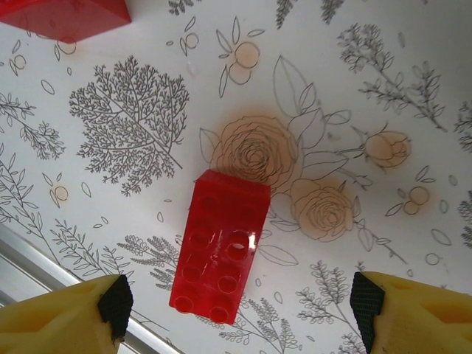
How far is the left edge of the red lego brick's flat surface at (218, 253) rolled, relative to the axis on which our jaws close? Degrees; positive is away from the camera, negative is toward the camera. 7
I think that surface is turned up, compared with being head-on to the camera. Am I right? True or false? false
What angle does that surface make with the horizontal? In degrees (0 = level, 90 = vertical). 1 deg
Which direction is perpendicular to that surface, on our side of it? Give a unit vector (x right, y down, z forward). x=-0.12, y=0.23, z=-0.97
